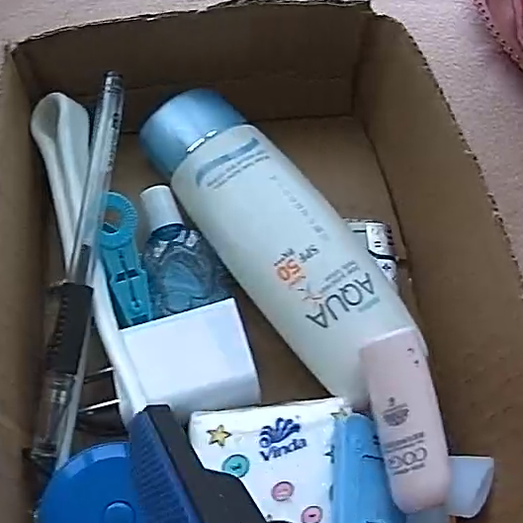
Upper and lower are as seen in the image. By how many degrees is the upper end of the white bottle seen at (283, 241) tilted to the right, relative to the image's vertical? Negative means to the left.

-38

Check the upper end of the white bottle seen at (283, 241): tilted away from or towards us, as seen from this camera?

away from us

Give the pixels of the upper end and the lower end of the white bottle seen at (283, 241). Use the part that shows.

(164, 103) and (390, 387)

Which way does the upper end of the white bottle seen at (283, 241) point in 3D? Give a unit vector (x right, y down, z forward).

x=-0.58, y=-0.73, z=0.35

